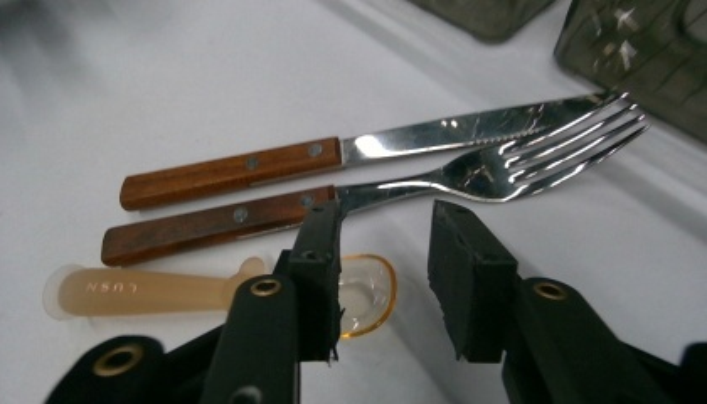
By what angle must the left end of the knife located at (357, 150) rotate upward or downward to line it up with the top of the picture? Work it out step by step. Ends: left (118, 194); right (612, 103)
Result: turn it 10° up
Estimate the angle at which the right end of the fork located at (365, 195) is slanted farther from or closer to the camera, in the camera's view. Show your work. Ends: right (651, 141); left (99, 246)
Axis, left to right (right, down, forward): (0.98, -0.19, -0.07)
Result: 3° closer
